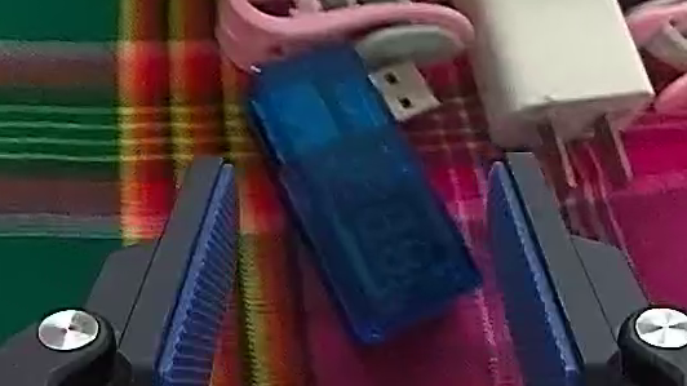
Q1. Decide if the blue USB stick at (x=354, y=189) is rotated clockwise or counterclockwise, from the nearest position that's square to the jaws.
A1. CCW

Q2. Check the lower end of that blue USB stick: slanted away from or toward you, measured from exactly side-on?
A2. toward

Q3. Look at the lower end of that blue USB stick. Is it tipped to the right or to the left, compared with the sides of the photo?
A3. right

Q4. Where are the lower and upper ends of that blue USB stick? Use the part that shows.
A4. (x=423, y=322) and (x=288, y=55)

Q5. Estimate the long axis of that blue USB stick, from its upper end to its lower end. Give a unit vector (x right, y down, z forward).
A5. x=0.43, y=0.87, z=-0.24

